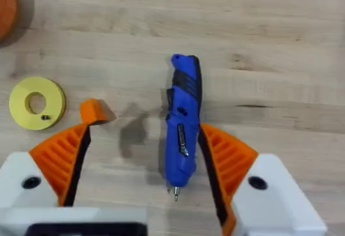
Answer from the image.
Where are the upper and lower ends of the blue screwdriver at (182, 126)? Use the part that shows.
(189, 54) and (176, 200)
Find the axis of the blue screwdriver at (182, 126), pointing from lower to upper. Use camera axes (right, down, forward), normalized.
[0.09, -0.99, 0.04]
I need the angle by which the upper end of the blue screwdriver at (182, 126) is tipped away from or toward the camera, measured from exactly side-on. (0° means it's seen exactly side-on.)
1 degree away from the camera.
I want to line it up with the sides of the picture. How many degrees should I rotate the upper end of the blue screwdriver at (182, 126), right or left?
Turn it 5 degrees left.
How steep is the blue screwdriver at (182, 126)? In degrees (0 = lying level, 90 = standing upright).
2 degrees.
